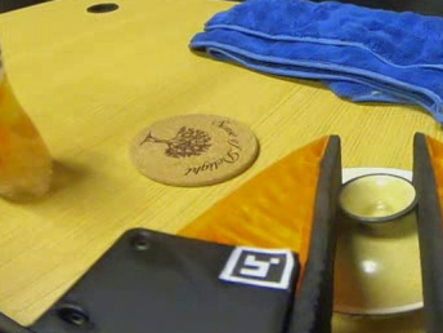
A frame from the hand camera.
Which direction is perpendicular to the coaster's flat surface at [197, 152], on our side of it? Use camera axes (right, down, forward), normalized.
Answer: [-0.16, -0.75, -0.64]
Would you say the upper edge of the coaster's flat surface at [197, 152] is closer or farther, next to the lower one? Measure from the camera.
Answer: Farther
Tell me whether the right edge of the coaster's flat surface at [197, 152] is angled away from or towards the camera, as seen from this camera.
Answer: Towards
